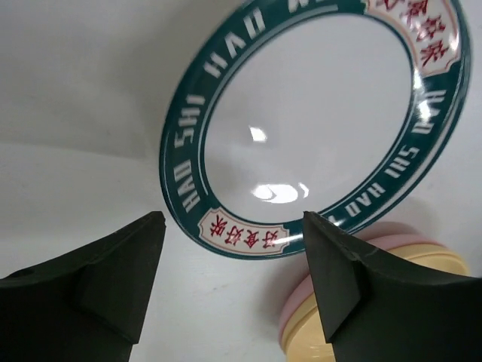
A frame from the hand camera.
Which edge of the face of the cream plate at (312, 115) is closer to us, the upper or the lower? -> Upper.
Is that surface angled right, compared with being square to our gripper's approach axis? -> Yes.
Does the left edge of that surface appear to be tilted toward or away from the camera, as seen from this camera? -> Toward.
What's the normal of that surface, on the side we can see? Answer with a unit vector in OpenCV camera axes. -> x=0.28, y=0.56, z=-0.78
